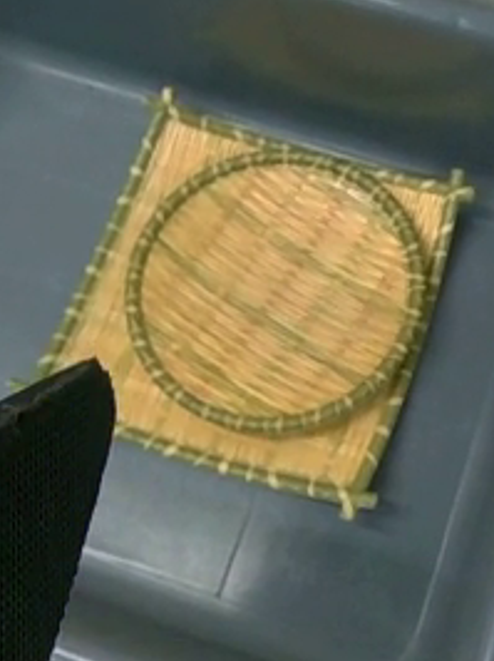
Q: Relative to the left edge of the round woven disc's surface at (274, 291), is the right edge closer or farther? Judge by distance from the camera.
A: closer
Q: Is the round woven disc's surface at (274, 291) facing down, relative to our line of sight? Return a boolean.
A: false
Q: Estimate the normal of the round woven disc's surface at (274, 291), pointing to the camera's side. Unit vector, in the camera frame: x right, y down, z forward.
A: (-0.18, -0.29, -0.94)
